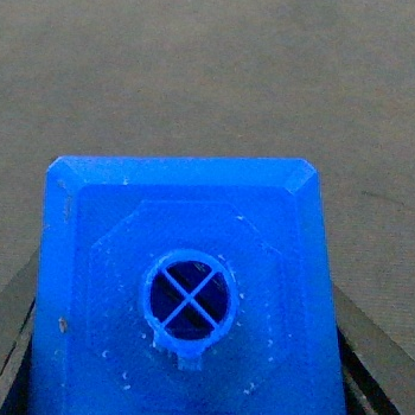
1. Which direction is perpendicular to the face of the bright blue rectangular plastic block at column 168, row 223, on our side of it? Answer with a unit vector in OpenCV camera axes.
x=0.14, y=-0.11, z=-0.98
